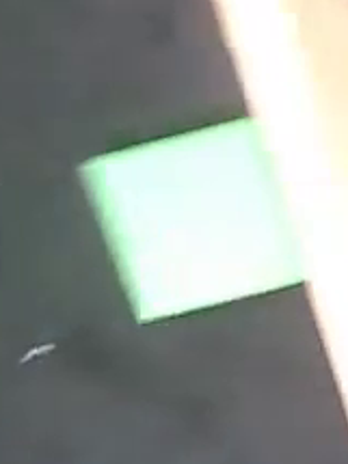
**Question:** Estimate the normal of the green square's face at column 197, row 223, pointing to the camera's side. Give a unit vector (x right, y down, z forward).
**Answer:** [-0.36, 0.30, -0.88]

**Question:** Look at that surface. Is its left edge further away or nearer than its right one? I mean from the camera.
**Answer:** further away

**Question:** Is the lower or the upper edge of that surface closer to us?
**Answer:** the upper edge

